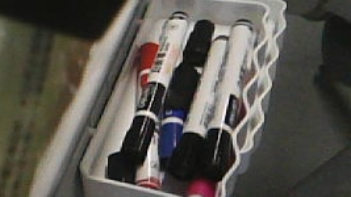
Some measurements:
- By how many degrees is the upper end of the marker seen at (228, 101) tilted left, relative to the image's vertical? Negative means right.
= -12
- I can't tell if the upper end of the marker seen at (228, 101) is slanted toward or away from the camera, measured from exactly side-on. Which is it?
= away
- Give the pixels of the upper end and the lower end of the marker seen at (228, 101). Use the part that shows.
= (245, 20) and (211, 180)
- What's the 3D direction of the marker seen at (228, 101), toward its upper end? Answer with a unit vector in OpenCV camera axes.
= [0.17, -0.67, 0.72]
